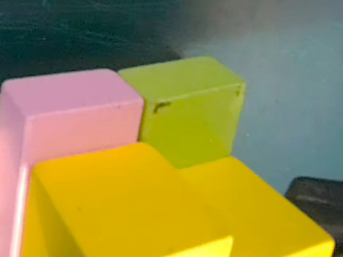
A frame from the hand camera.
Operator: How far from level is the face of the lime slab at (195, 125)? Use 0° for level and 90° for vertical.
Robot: 7 degrees
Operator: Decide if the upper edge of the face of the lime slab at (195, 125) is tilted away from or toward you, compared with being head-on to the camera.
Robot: toward me
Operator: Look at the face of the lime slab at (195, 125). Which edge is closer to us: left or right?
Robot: the left edge
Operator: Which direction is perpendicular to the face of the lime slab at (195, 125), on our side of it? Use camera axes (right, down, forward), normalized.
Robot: (0.62, 0.40, -0.67)
